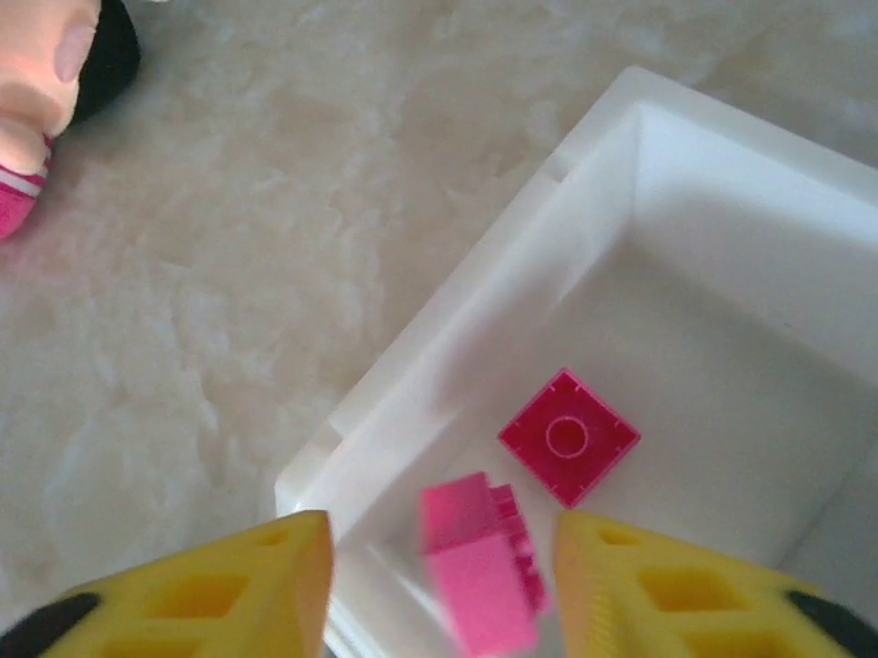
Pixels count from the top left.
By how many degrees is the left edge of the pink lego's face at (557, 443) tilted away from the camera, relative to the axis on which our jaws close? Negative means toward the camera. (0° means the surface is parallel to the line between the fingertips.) 18
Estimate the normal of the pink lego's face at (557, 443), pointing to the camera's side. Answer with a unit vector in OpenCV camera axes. (-0.30, -0.29, -0.91)
